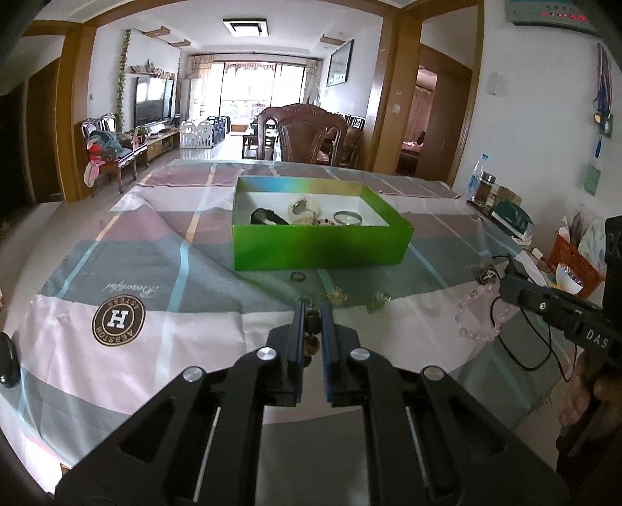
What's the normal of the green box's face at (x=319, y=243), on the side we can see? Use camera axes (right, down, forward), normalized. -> (0.24, 0.61, -0.76)
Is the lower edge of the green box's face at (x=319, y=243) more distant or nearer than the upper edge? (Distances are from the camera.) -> More distant
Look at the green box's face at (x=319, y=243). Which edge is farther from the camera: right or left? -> The right edge
